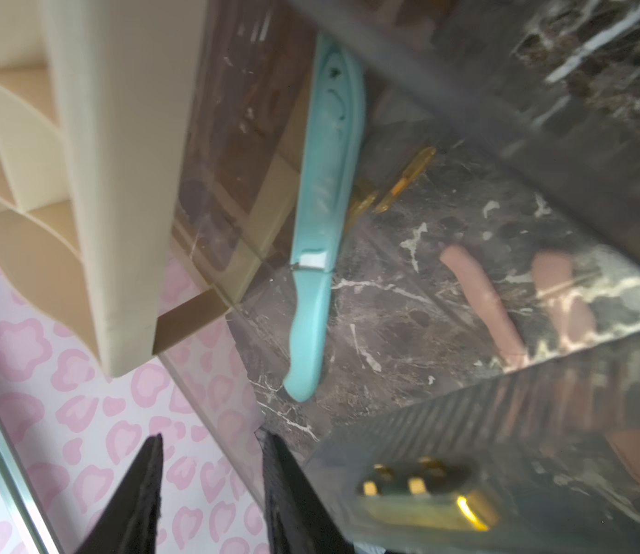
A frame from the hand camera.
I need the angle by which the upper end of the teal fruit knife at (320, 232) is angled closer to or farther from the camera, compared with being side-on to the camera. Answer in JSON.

{"direction": "closer", "degrees": 30}

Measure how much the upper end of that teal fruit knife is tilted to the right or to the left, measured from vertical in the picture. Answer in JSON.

{"direction": "right", "degrees": 7}

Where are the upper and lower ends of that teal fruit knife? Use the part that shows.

(345, 30) and (299, 401)

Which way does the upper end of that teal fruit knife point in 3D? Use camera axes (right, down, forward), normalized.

(0.12, -0.85, -0.51)

